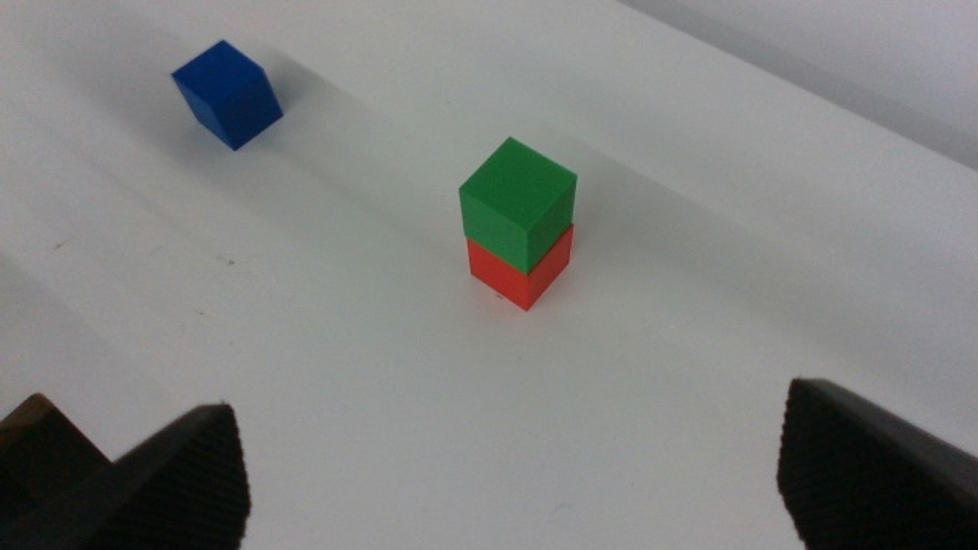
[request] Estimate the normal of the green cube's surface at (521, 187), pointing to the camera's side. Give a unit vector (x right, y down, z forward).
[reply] [0.00, -0.31, -0.95]
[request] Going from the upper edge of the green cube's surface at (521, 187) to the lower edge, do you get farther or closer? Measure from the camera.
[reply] closer
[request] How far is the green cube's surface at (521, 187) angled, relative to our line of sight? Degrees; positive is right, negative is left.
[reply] 3
